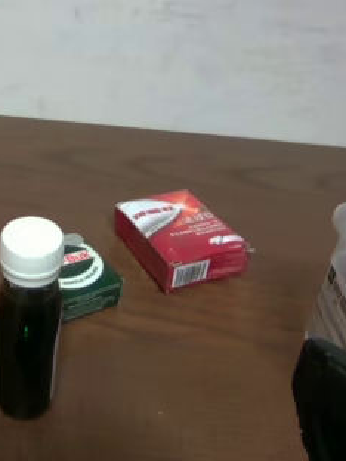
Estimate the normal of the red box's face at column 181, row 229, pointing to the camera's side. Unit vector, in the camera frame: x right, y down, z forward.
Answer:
(0.11, -0.77, -0.63)
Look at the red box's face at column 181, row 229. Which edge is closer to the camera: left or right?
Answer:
left
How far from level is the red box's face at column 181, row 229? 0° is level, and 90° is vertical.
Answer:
7°
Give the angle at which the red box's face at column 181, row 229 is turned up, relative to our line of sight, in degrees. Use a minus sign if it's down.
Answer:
51
